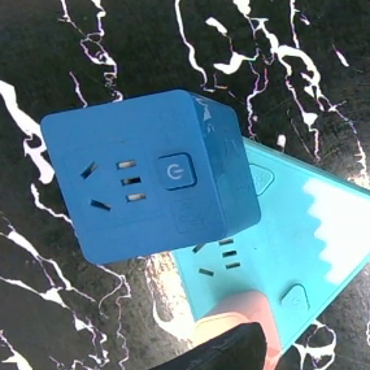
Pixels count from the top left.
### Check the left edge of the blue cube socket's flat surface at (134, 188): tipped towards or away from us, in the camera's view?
Away from us.

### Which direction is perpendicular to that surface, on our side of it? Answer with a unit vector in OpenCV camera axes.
(-0.34, 0.06, -0.94)

